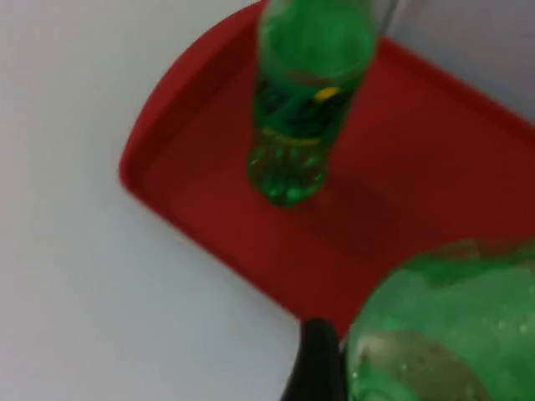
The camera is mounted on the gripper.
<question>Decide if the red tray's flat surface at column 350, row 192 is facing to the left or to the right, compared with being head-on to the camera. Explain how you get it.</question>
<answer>Normal (right, down, forward): x=0.07, y=-0.41, z=-0.91
Result: to the right</answer>
